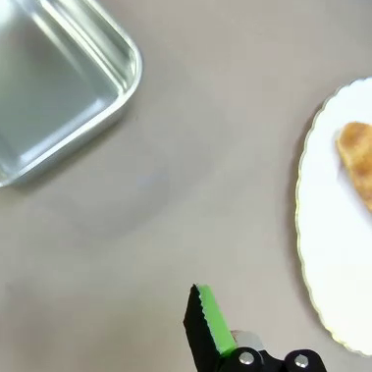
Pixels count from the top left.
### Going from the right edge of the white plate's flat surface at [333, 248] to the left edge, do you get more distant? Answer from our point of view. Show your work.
Normal (right, down, forward): [0.28, -0.17, -0.95]
Result: no

